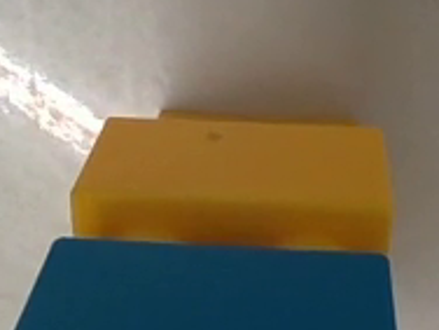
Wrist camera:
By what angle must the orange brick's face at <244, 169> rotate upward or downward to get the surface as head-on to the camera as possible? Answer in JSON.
{"turn": "down", "degrees": 61}
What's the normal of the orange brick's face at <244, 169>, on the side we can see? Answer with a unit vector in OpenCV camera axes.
[0.05, -0.87, -0.48]
